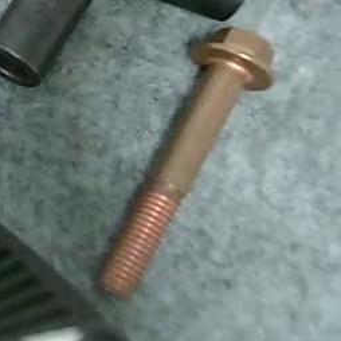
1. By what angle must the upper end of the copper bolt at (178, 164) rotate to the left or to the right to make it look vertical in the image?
turn it left by 28°
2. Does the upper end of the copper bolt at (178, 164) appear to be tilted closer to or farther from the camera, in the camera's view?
farther
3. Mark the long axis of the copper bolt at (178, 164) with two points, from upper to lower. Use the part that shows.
(250, 32) and (109, 293)
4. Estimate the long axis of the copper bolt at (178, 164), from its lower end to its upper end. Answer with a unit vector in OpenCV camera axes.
x=0.45, y=-0.86, z=0.25
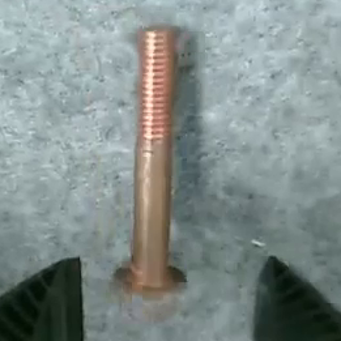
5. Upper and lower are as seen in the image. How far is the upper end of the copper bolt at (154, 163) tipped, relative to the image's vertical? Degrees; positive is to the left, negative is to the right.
-2
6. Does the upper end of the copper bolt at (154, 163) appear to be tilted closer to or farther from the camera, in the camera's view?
closer
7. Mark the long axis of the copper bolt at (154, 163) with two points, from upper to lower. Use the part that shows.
(159, 27) and (149, 297)
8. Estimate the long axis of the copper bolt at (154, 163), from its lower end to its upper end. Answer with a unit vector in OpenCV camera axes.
x=0.04, y=-0.93, z=-0.37
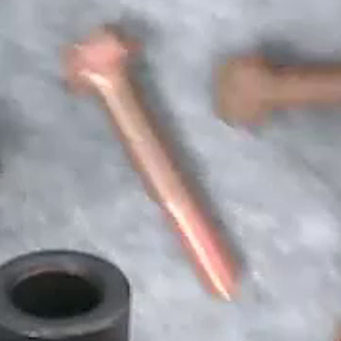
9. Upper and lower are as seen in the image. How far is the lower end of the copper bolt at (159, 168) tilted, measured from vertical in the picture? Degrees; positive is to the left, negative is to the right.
-30
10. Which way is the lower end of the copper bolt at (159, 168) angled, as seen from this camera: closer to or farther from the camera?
farther
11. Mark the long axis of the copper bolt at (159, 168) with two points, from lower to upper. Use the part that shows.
(233, 296) and (84, 38)
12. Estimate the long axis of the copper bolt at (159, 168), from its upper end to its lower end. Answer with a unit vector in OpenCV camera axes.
x=0.48, y=0.83, z=0.28
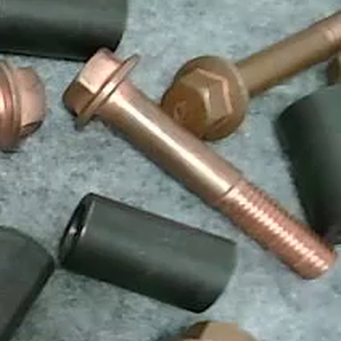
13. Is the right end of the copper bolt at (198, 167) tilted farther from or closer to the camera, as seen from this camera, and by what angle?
farther by 6°
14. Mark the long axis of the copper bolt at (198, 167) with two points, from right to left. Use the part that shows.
(325, 270) and (79, 72)
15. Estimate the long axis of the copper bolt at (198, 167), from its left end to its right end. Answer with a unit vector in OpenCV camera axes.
x=0.75, y=0.66, z=0.09
